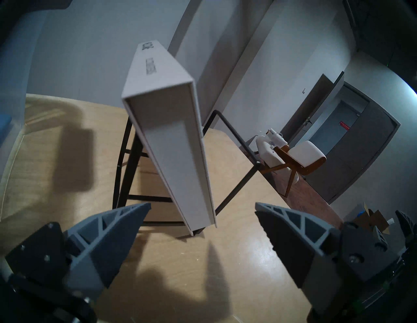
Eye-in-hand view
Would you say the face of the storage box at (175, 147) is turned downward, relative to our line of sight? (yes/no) yes
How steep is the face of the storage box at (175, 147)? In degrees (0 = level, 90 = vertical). 89 degrees
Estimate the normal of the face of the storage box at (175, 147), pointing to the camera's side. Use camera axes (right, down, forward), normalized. [0.31, 0.67, -0.67]
